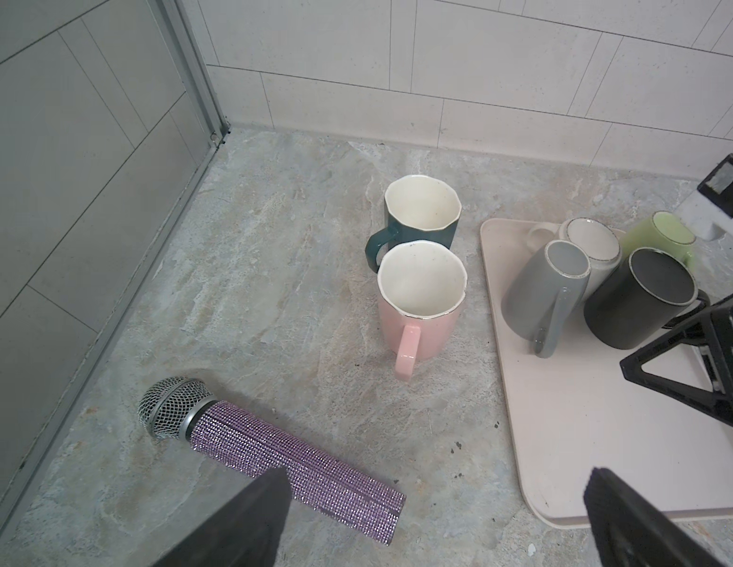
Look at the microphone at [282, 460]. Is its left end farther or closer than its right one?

farther

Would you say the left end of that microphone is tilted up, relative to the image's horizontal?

yes

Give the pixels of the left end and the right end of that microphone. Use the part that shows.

[147, 390] and [398, 520]

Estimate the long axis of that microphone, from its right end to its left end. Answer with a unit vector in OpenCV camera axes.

[-0.88, -0.39, 0.28]

